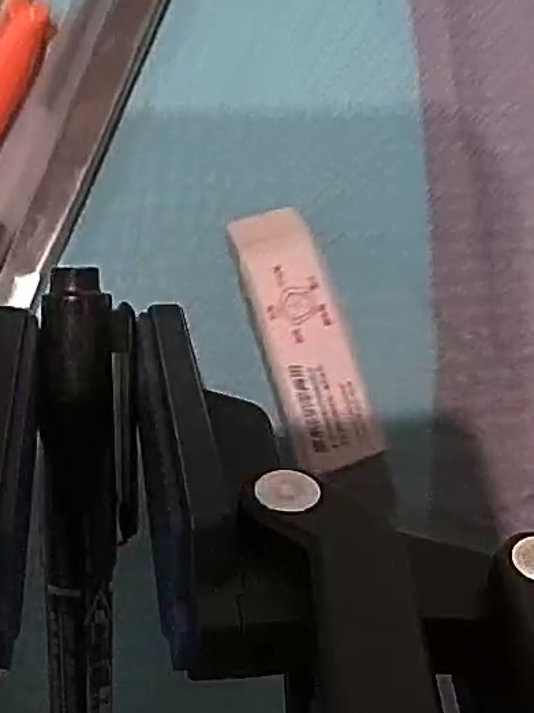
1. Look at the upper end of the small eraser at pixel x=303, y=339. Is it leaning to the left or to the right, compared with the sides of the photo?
left
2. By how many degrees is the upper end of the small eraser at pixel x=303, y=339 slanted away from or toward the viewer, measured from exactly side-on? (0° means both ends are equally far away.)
14 degrees away
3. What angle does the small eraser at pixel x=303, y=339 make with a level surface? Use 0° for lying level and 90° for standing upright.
2 degrees
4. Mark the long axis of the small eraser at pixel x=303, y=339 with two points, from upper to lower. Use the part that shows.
x=260, y=211 and x=343, y=467
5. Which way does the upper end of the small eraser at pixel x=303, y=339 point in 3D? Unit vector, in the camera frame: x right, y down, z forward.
[-0.29, -0.93, 0.24]
